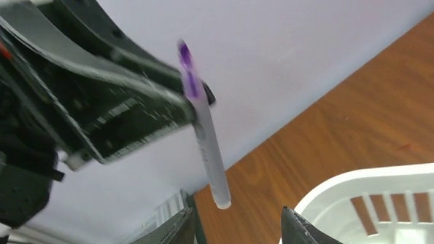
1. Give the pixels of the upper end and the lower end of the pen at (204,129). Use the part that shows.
(182,41) and (225,208)
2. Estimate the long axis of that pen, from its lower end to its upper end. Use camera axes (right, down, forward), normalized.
x=-0.20, y=-0.88, z=-0.43
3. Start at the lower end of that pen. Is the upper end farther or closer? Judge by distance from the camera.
Closer.
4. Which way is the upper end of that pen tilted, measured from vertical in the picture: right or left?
Left.
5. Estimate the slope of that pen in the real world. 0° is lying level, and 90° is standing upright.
63°.
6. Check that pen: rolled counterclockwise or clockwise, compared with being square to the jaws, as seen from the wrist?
Counterclockwise.
